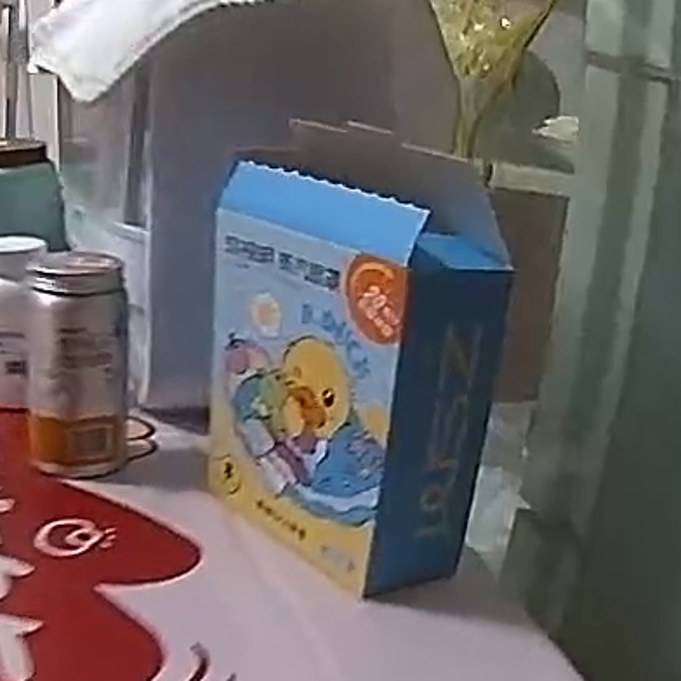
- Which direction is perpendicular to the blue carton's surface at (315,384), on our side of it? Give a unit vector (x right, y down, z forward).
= (-0.73, 0.11, -0.68)
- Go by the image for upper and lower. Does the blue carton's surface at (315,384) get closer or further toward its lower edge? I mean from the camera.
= Further.
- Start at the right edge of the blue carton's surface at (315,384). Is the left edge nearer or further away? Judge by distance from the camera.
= Further away.
